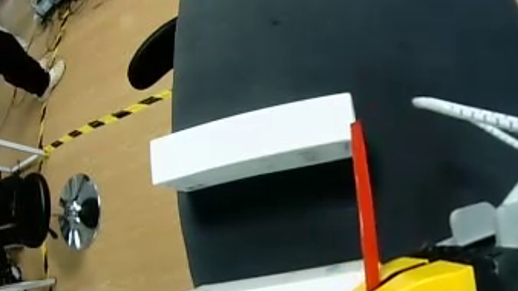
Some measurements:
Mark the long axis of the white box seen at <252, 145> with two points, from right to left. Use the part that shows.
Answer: <356, 126> and <151, 172>
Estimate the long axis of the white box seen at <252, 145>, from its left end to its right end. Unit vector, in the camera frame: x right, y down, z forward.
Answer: x=0.96, y=-0.19, z=-0.19
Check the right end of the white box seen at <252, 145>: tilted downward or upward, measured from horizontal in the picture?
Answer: up
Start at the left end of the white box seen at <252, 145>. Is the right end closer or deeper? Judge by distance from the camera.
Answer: closer
